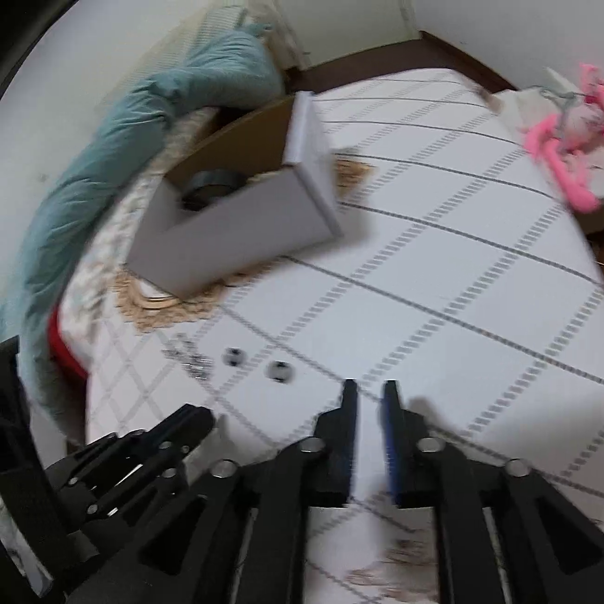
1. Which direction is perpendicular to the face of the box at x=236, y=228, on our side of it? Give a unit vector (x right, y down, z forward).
[0.03, 0.89, -0.46]
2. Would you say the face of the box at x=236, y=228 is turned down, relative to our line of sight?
yes
